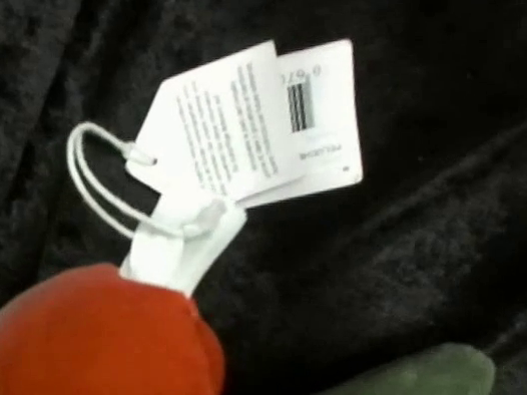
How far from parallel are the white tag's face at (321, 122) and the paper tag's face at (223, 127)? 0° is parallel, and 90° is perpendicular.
0°
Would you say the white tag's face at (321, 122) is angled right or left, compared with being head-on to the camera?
Right
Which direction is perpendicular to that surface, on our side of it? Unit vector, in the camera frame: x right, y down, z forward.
x=0.30, y=0.11, z=-0.95
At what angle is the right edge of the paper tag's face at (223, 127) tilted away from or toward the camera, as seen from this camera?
Away by 15°
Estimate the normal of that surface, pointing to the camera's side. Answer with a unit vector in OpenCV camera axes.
x=0.30, y=0.12, z=-0.95
